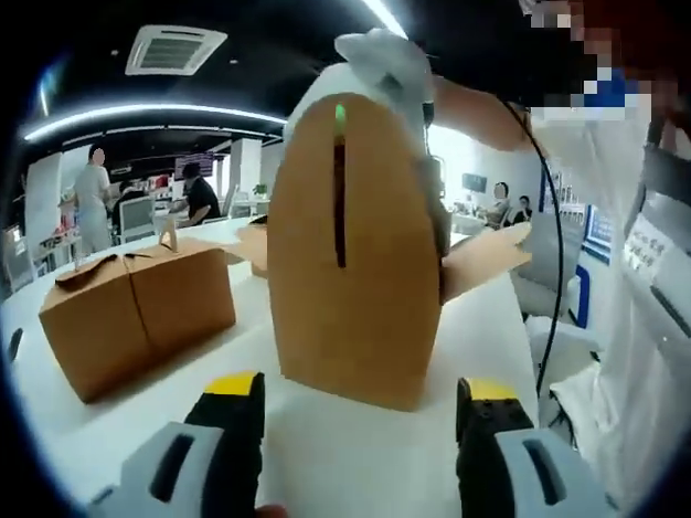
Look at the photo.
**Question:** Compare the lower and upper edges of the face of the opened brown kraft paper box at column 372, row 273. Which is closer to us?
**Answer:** the upper edge

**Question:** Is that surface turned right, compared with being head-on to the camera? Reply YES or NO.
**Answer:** NO

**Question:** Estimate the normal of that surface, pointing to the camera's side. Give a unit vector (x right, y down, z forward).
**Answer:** [-0.34, 0.26, -0.90]

